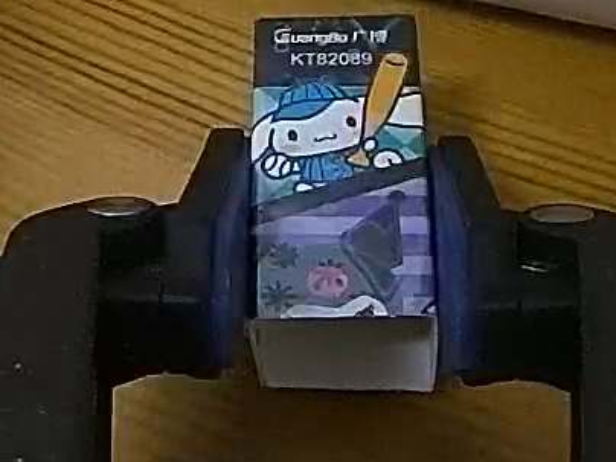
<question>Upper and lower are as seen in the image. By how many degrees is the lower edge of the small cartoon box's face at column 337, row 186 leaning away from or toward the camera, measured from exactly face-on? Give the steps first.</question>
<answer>Normal (right, down, forward): x=-0.06, y=-0.55, z=-0.84
Result: 35° toward the camera</answer>
